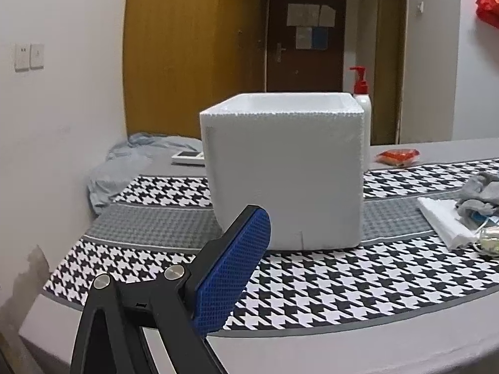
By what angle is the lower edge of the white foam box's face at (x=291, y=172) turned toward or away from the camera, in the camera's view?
21 deg away
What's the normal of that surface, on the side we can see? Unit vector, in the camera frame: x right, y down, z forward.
(-0.21, 0.40, -0.89)
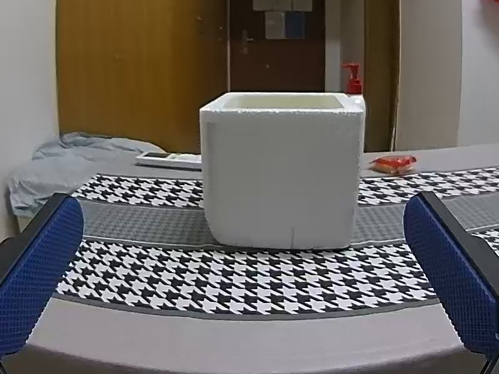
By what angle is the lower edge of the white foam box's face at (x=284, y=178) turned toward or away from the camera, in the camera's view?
19 deg away
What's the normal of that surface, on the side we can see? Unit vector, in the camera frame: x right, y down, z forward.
(-0.11, 0.34, -0.93)
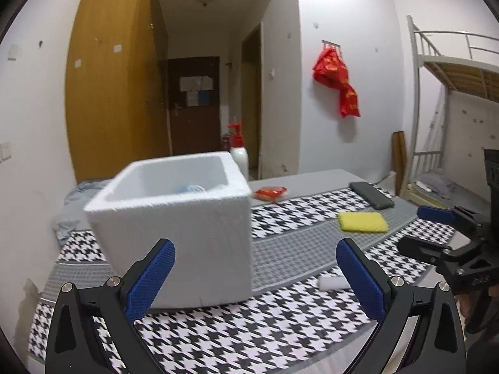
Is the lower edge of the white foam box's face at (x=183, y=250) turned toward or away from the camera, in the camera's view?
away
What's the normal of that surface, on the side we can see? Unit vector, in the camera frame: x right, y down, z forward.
(0.22, 0.38, -0.90)
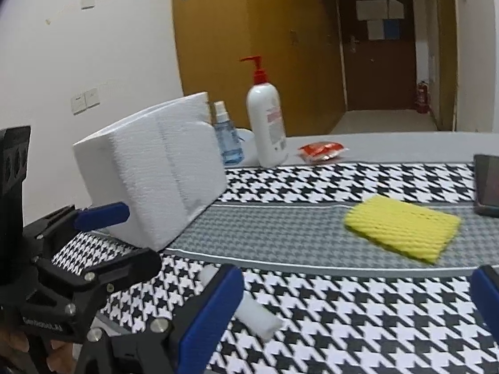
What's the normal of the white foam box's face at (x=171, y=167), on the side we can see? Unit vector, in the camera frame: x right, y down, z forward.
(0.81, 0.04, -0.58)
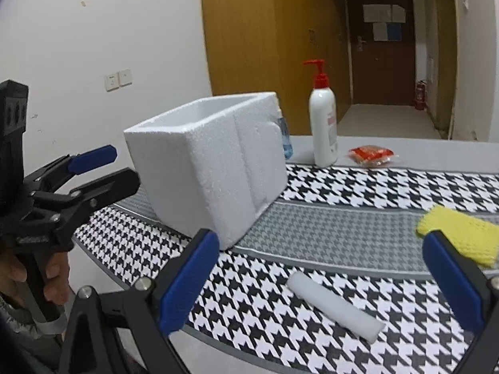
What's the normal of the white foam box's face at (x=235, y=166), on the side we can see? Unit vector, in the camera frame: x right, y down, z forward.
(0.79, 0.14, -0.59)
